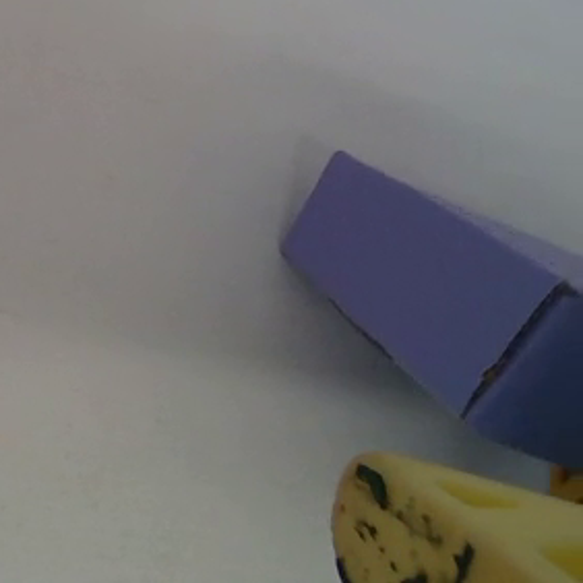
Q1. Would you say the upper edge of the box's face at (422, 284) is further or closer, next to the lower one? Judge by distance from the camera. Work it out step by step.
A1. Normal (right, down, forward): (-0.80, -0.22, -0.55)
Result: Further

